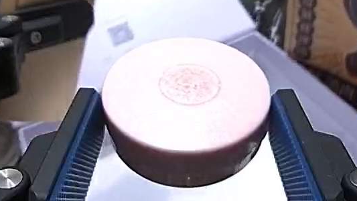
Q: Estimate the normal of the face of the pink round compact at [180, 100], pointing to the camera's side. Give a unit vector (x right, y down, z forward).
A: (-0.01, -0.63, -0.77)
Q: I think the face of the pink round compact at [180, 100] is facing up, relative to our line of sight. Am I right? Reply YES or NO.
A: YES
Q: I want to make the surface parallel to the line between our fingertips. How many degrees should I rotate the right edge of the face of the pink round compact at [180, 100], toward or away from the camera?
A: 0 degrees
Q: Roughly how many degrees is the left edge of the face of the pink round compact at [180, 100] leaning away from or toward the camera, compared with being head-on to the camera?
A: 1 degree away
